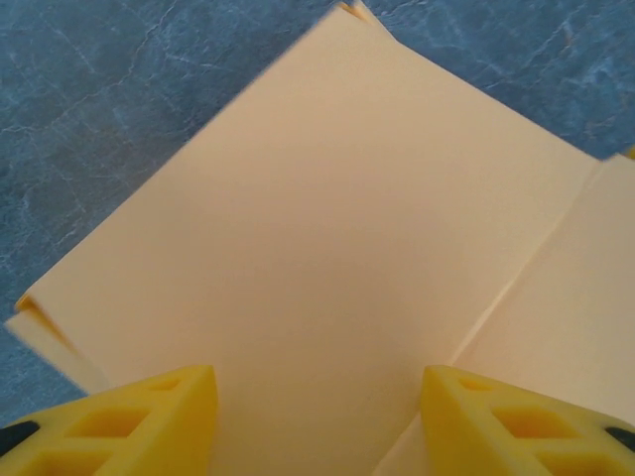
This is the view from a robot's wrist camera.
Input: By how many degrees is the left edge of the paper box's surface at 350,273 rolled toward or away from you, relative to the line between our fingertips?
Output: 0 degrees
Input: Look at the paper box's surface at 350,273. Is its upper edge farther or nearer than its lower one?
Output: Farther
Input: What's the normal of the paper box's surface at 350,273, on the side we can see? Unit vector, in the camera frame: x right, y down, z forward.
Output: [-0.01, -0.31, -0.95]
